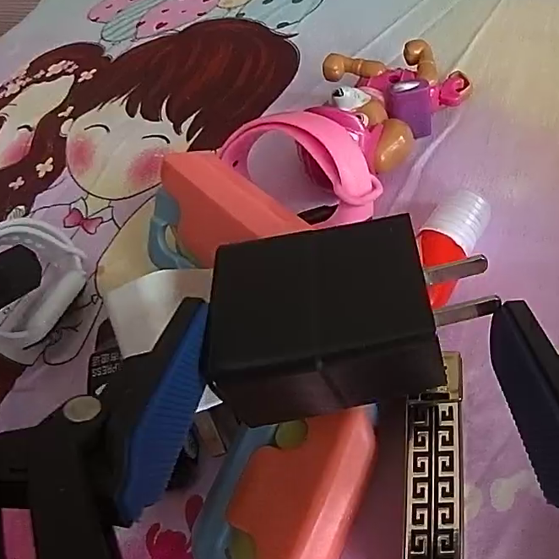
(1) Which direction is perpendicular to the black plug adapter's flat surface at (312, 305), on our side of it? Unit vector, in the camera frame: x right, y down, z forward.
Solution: [-0.26, -0.55, -0.80]
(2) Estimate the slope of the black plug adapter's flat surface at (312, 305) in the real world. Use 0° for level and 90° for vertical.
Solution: 4°
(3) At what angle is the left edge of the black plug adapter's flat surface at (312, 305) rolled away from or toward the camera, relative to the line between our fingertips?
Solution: Away by 9°
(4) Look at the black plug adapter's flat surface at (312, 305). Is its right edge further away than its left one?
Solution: No
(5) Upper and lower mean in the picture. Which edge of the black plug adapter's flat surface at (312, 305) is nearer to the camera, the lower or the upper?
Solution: Lower
